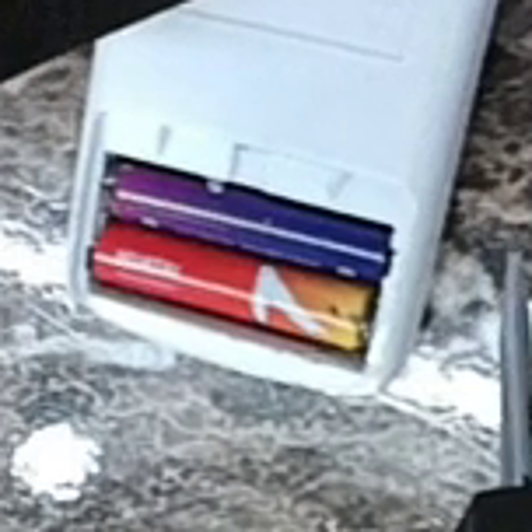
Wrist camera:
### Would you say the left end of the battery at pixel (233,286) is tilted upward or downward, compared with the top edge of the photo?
upward

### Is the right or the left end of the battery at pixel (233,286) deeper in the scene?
the left end

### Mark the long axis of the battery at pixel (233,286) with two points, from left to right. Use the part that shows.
(94,246) and (371,326)

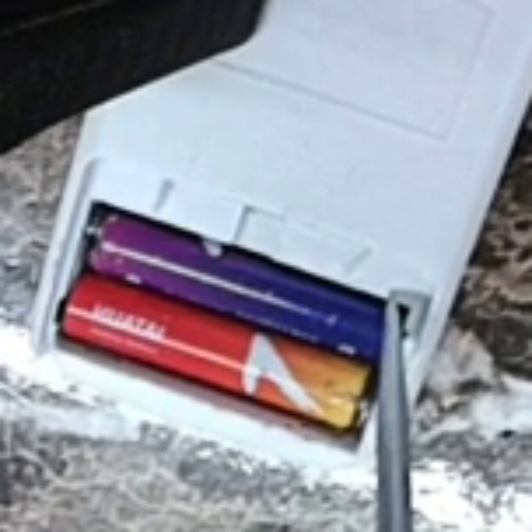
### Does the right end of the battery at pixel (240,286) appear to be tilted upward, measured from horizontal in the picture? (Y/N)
N

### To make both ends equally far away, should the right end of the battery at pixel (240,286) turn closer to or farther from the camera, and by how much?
turn it farther from the camera by 3°

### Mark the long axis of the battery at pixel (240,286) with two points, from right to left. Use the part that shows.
(386,340) and (94,233)

